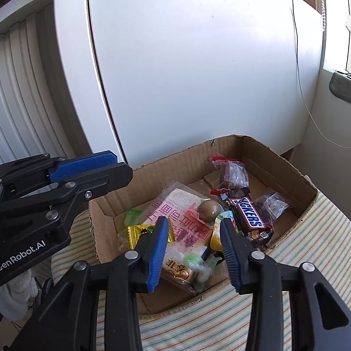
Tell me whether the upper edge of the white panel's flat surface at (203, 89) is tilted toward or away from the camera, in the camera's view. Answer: Toward the camera.
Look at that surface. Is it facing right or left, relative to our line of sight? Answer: Right.
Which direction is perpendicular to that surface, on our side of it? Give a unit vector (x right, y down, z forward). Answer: [0.45, 0.57, -0.69]
